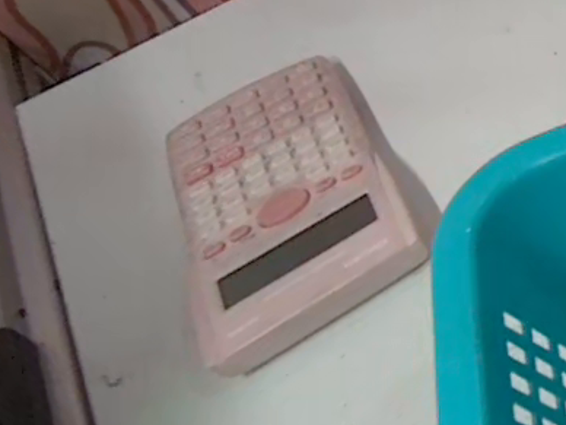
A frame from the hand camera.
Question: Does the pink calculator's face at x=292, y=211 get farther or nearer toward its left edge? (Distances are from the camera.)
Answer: farther

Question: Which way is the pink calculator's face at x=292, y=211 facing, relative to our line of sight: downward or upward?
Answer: upward

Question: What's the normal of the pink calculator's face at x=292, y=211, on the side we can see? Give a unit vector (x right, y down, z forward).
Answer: (-0.53, -0.57, -0.62)

